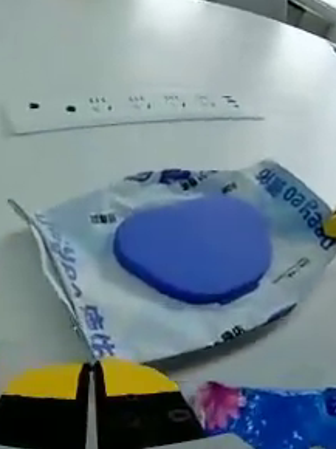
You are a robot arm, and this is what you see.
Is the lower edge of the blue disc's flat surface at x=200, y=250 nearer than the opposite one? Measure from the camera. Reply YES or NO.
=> YES
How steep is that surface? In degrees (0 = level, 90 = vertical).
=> 1 deg
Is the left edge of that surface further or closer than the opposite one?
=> Closer
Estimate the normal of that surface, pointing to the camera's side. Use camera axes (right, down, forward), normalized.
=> (0.32, -0.61, -0.73)
